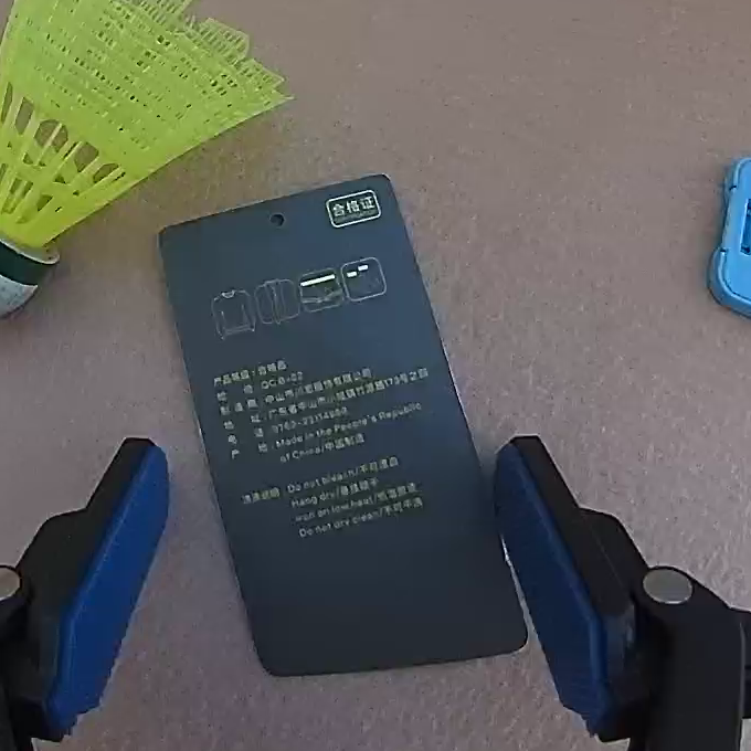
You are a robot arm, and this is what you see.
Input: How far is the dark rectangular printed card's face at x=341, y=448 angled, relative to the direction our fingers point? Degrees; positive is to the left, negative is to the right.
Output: 6
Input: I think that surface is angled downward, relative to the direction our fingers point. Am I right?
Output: no
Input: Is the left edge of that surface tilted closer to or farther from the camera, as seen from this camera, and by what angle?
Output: 3° farther from the camera
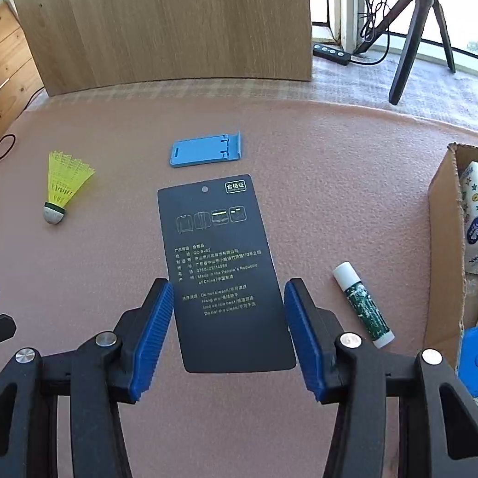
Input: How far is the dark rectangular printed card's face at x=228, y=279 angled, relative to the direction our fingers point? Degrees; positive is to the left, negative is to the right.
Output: 1
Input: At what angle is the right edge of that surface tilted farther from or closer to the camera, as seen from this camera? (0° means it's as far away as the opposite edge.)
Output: 0°
